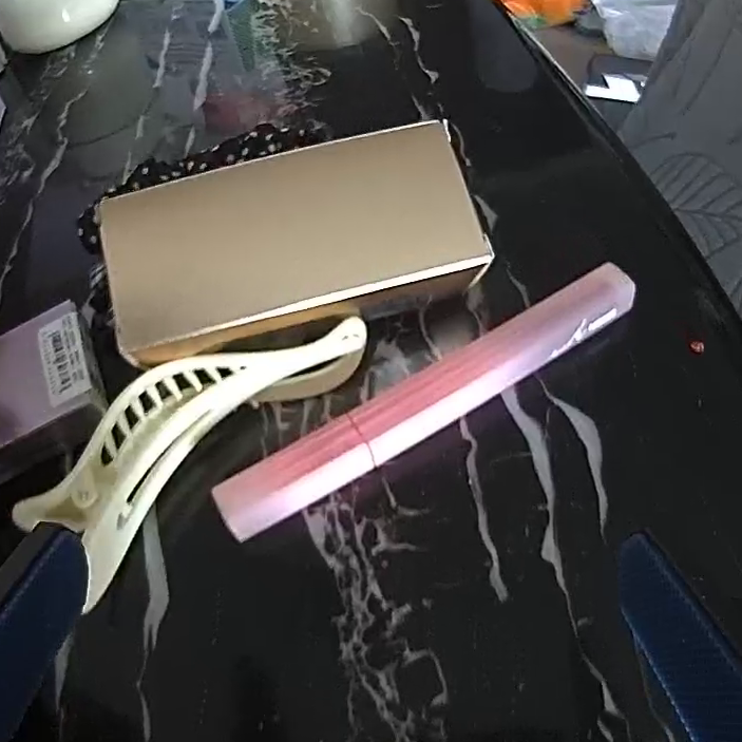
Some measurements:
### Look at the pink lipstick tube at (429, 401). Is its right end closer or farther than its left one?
farther

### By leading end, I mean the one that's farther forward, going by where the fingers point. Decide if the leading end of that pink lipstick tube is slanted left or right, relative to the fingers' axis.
right

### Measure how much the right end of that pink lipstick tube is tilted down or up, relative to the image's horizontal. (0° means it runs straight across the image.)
up by 30 degrees

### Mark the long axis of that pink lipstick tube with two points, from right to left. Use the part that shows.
(630, 278) and (222, 517)

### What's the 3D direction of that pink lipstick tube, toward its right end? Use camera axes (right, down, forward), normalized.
(0.86, -0.48, 0.20)

